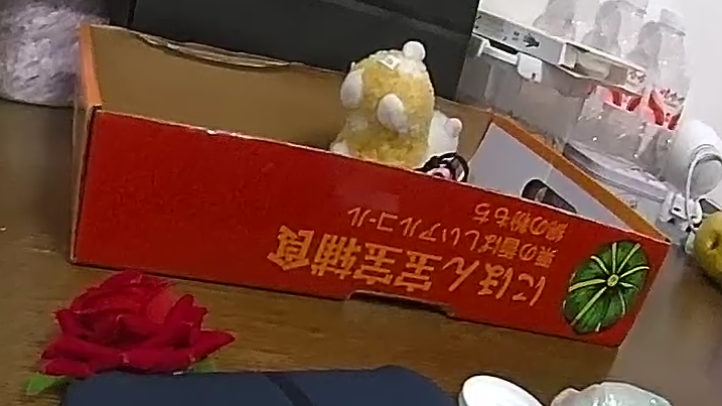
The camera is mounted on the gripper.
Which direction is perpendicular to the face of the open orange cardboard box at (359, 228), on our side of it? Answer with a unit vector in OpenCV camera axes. (0.31, 0.44, -0.84)
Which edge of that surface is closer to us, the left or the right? left
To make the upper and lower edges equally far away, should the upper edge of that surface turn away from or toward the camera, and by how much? turn it away from the camera by 30 degrees
